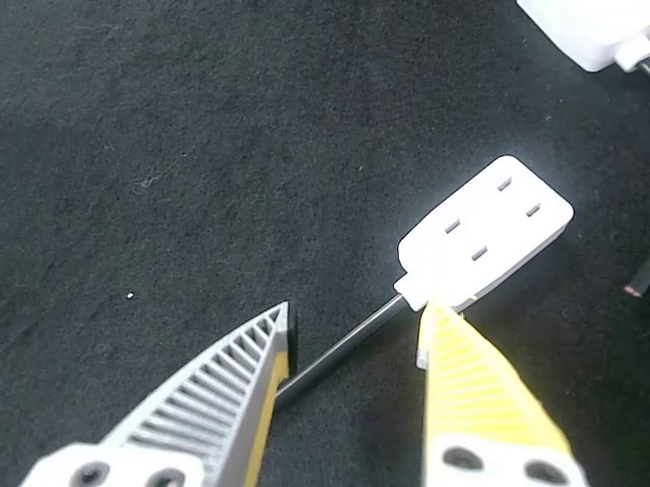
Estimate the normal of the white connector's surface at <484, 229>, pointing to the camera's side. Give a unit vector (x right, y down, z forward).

(-0.19, -0.26, -0.95)

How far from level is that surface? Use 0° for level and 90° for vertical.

4 degrees.

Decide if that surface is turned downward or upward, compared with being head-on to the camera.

Up.

